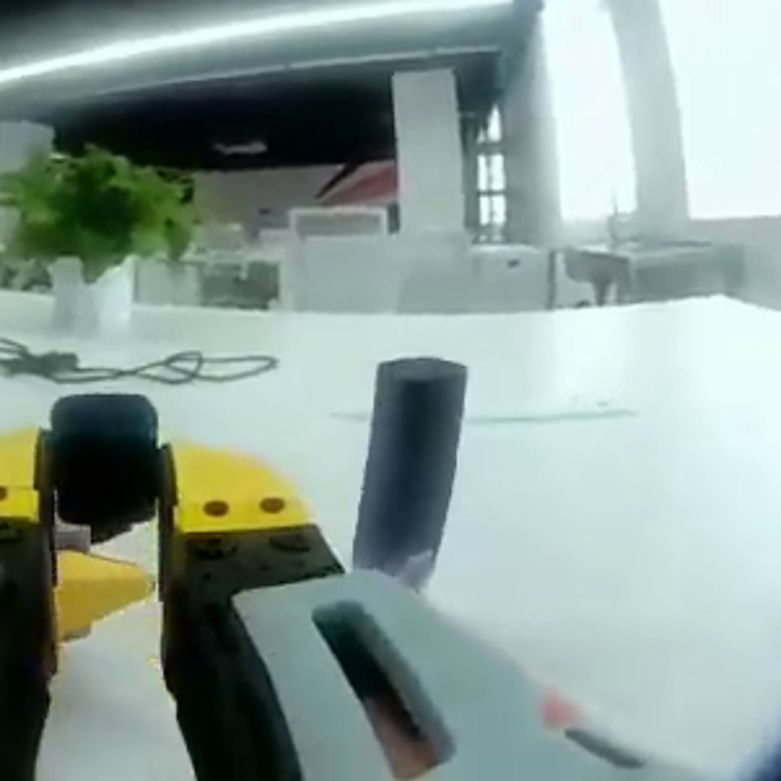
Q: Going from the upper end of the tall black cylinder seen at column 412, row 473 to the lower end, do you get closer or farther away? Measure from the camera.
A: Farther away.
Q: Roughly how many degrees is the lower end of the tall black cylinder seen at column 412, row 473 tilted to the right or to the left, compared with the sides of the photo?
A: To the left by 10 degrees.
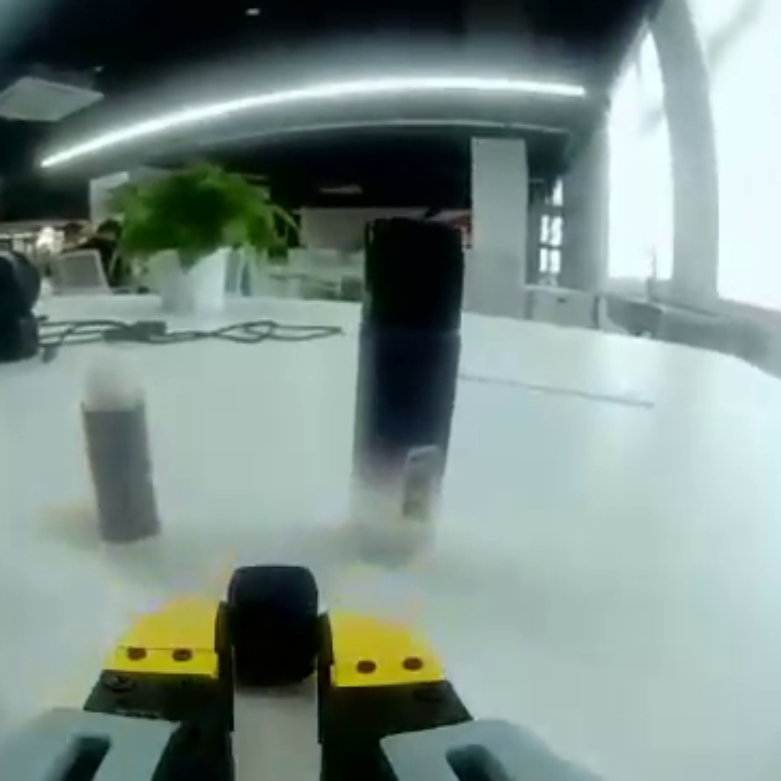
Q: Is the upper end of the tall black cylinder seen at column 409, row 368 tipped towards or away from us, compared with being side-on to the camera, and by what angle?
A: Towards us by 14 degrees.
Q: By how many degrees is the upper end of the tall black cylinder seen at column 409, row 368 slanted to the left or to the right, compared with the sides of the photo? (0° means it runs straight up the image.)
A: To the right by 4 degrees.
